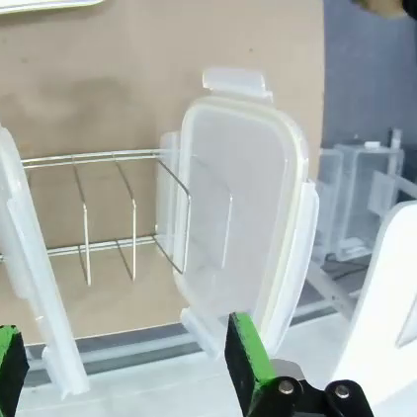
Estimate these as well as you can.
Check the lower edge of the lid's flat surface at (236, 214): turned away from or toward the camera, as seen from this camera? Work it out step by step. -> Normal (right, down, forward): [-0.86, 0.09, -0.50]
Result: away
